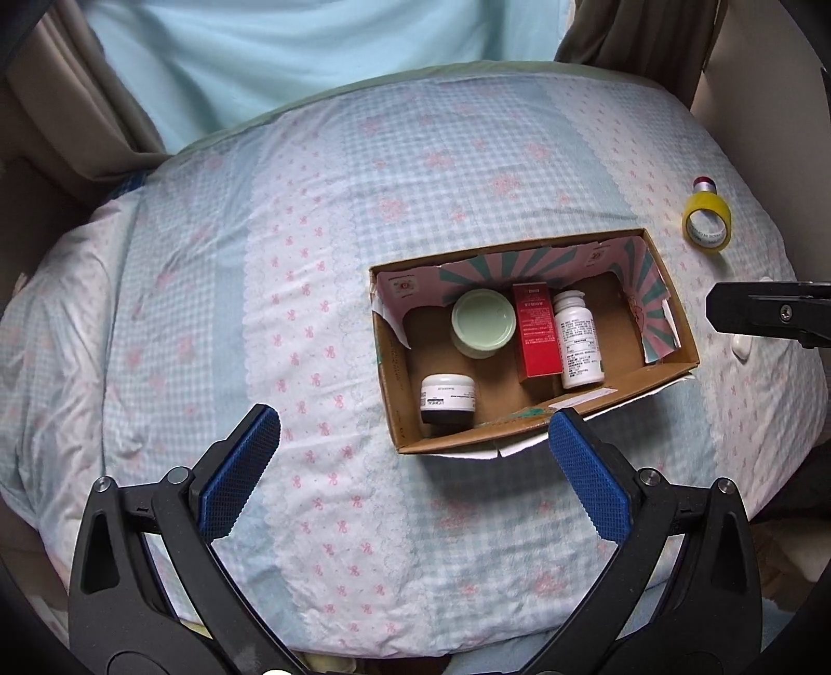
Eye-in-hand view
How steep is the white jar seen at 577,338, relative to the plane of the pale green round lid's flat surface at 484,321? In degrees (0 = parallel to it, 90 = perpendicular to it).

2 degrees

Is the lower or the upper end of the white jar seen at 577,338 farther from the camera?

the upper end

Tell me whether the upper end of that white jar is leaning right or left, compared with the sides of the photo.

left

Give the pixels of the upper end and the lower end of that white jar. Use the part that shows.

568,290 and 583,386

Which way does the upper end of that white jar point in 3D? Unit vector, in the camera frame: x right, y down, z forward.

(0.00, -0.95, 0.32)

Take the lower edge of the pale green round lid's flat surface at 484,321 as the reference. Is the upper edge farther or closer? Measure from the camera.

farther

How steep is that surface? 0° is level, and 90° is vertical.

3 degrees

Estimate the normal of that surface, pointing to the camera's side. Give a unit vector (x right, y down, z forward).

(-0.06, -0.28, -0.96)

